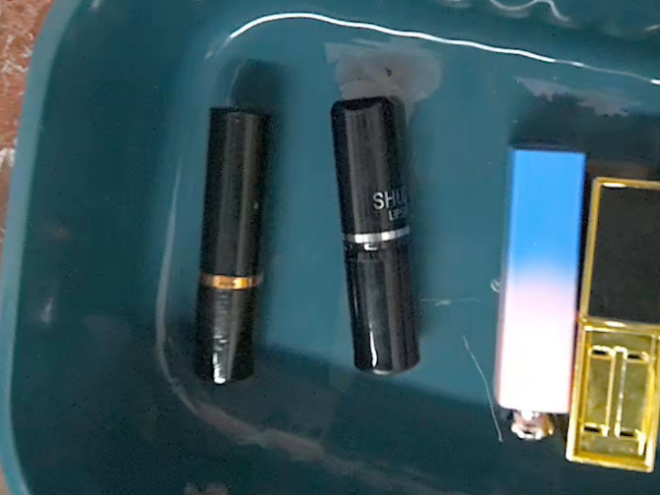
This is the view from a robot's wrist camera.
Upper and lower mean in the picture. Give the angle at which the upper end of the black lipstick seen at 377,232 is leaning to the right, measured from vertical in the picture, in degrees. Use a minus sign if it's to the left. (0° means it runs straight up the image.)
-5
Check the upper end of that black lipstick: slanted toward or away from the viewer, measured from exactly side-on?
Toward
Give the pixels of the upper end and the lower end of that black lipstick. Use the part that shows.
365,97 and 391,373
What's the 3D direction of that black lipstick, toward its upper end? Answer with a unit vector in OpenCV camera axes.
x=-0.11, y=-0.97, z=-0.22
